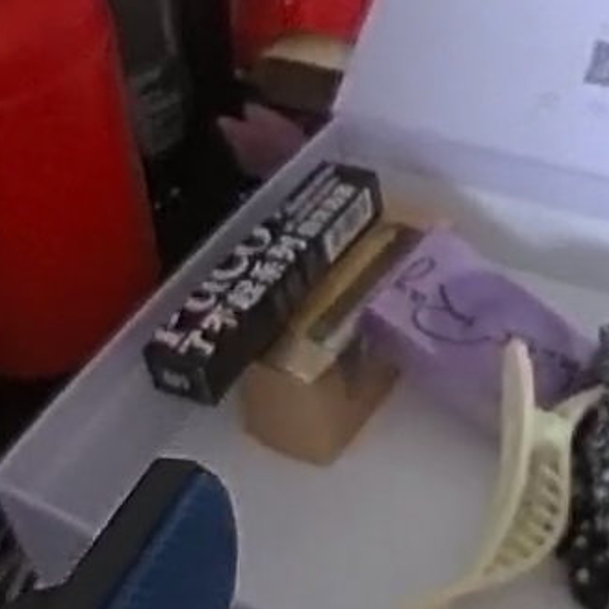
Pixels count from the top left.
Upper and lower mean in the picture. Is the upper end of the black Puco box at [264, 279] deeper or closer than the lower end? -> Deeper.
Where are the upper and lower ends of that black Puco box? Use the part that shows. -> [370, 168] and [161, 393]
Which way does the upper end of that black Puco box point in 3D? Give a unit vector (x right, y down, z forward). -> (0.53, -0.60, 0.61)
